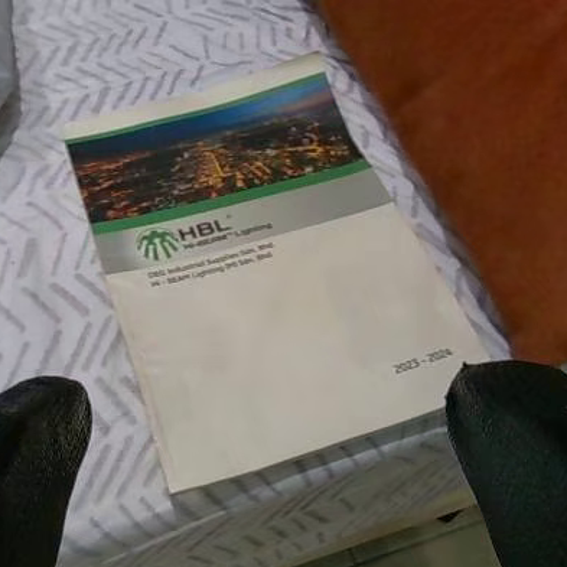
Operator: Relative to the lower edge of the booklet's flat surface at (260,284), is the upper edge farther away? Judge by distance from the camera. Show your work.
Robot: Normal (right, down, forward): (0.10, -0.55, -0.83)
Result: yep
